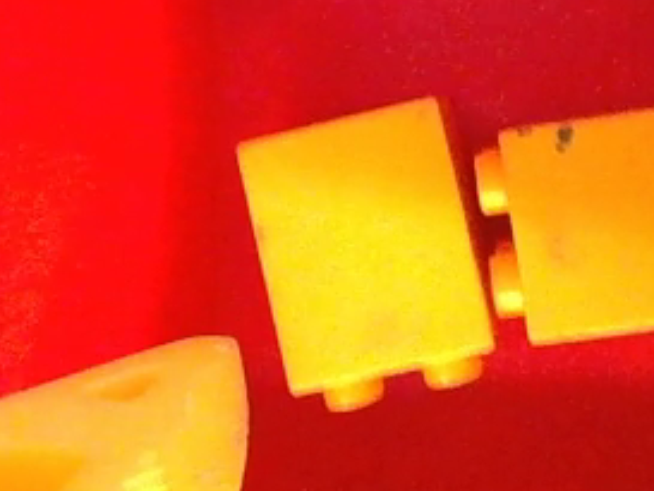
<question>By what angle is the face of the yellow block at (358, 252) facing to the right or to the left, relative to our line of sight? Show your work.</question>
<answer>Normal (right, down, forward): [-0.19, 0.18, -0.96]
Result: 9° left</answer>
